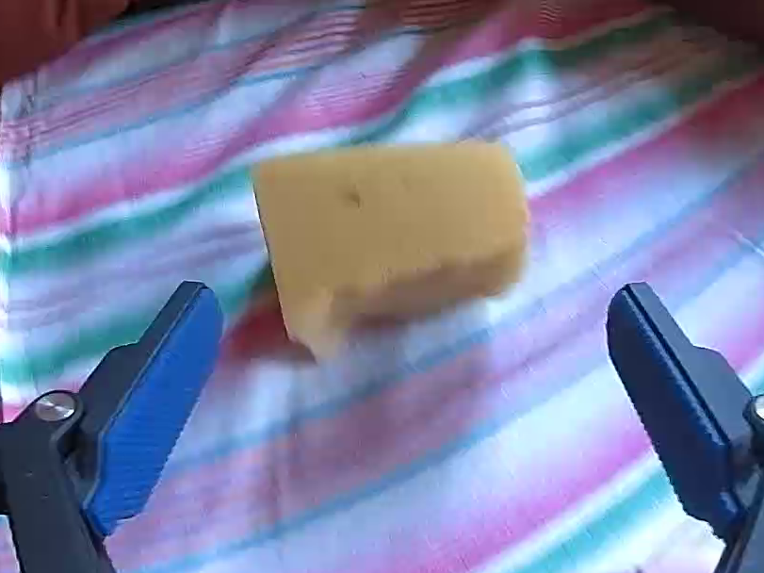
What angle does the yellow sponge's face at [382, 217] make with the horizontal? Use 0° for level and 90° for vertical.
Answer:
5 deg
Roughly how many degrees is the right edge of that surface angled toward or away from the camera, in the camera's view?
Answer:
toward by 2 deg
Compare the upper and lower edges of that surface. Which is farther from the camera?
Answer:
upper
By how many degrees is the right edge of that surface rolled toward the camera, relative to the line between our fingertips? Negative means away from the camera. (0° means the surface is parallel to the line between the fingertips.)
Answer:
0
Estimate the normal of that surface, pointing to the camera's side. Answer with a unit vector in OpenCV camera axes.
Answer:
[-0.04, -0.42, -0.91]
